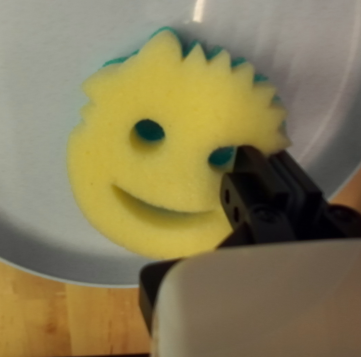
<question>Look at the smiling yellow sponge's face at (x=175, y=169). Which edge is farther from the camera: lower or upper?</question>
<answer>lower</answer>
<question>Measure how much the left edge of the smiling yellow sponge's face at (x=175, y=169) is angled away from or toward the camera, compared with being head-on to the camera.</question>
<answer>away by 1°</answer>
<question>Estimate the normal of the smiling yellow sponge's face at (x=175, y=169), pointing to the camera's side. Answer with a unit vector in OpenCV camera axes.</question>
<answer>(0.00, 0.37, -0.93)</answer>
